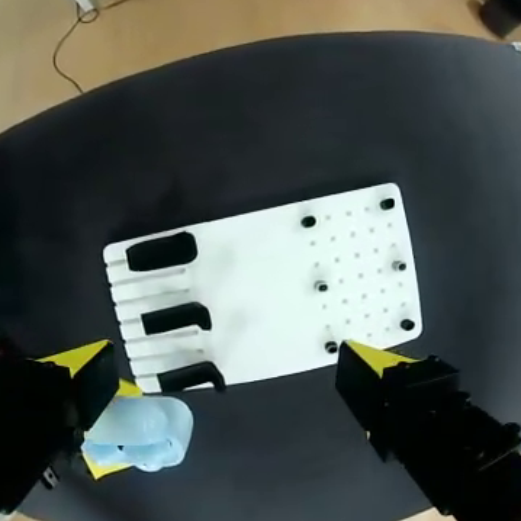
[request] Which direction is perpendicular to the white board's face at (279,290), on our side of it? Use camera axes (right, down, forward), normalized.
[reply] [0.01, 0.05, -1.00]
